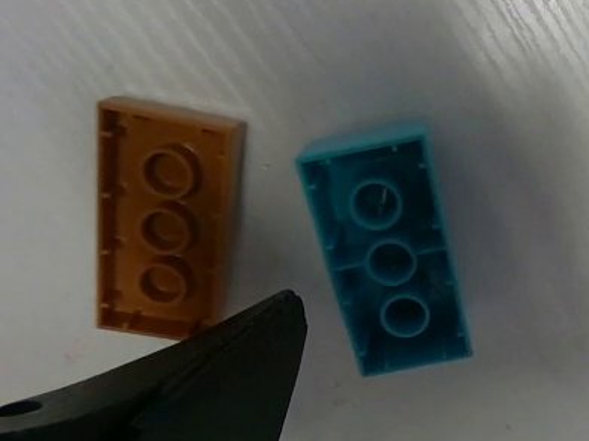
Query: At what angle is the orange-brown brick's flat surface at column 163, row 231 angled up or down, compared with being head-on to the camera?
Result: 20 degrees down
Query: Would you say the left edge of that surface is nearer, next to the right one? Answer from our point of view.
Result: no
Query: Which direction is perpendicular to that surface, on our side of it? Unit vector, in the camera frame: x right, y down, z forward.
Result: [-0.31, 0.28, -0.91]
